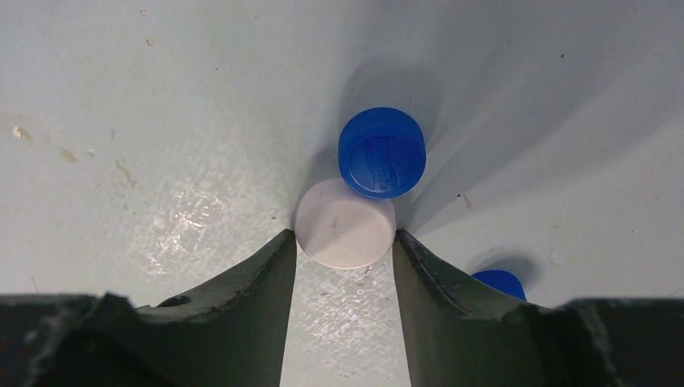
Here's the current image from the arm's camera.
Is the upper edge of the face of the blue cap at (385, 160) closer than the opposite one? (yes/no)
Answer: Yes
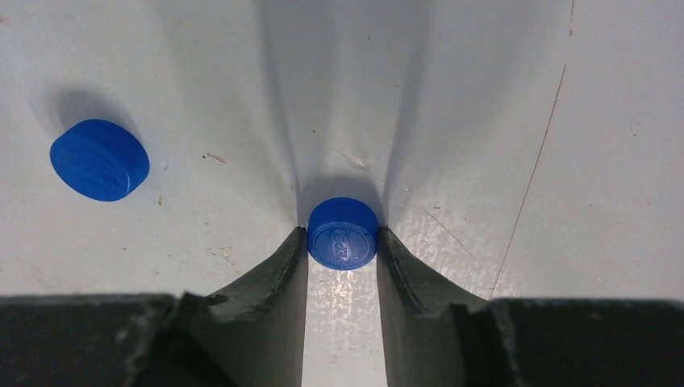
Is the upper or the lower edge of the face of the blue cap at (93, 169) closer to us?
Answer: Upper
